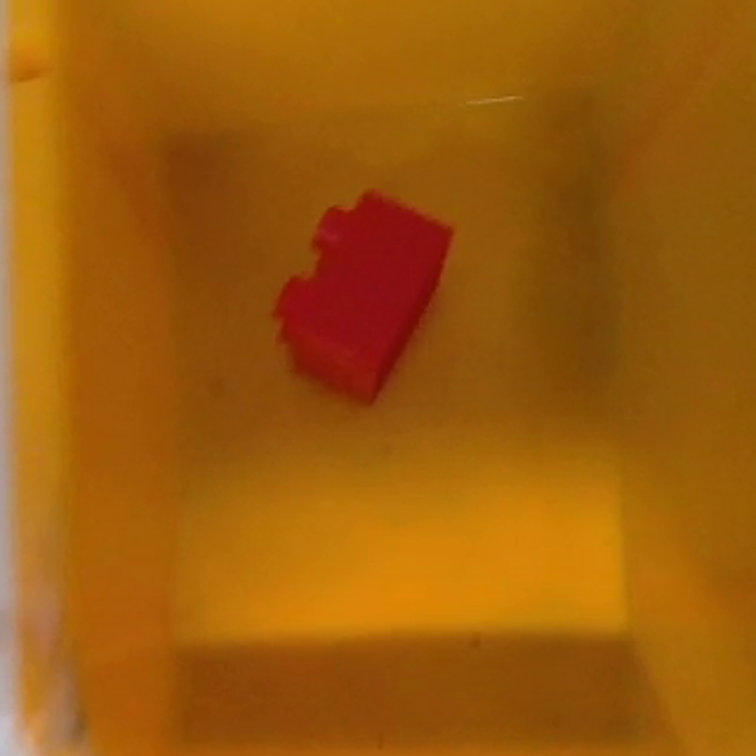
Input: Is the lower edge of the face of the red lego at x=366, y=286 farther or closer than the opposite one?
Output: closer
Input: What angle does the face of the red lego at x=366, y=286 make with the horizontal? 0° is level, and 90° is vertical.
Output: 2 degrees
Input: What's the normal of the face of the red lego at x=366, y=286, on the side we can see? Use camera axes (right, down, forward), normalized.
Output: [0.03, -0.25, -0.97]
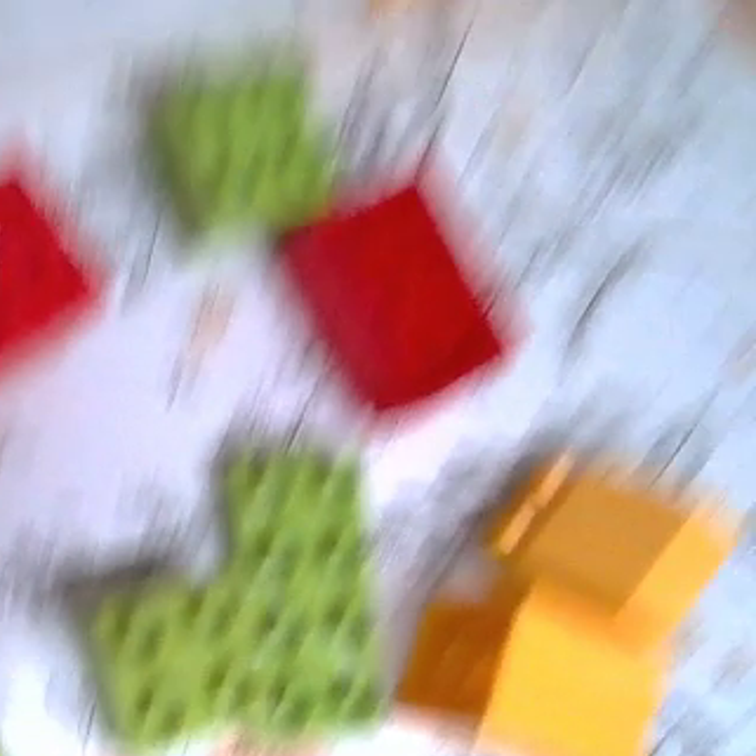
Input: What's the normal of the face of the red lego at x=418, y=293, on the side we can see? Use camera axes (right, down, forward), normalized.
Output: [0.51, -0.21, -0.83]
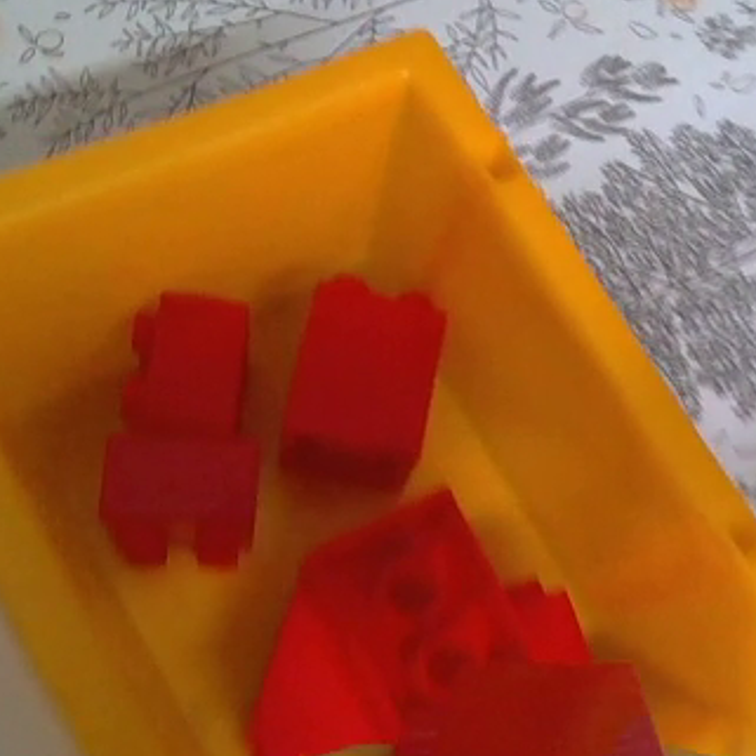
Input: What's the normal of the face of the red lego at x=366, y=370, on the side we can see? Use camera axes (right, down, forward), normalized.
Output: [0.14, -0.35, -0.93]
